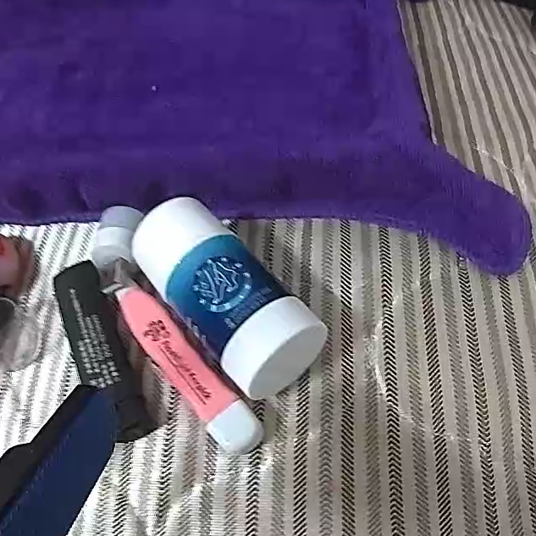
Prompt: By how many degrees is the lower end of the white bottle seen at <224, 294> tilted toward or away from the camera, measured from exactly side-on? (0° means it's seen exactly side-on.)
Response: 29 degrees toward

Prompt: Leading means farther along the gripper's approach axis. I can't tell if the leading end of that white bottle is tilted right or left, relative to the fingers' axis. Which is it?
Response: left

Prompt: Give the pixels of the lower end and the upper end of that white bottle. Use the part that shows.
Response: <299, 377> and <152, 210>

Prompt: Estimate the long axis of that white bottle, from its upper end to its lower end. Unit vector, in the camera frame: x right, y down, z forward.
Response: (0.62, 0.64, -0.45)

